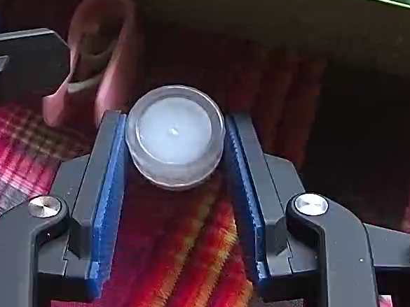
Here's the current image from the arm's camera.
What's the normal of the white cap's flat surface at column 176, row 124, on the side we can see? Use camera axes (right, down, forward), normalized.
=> x=-0.05, y=-0.34, z=-0.94
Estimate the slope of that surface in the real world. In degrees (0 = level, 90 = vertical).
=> 1°
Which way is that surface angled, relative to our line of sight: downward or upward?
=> up
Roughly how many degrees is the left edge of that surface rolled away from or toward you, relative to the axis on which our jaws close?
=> 7° away
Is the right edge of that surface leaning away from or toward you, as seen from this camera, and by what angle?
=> 7° toward
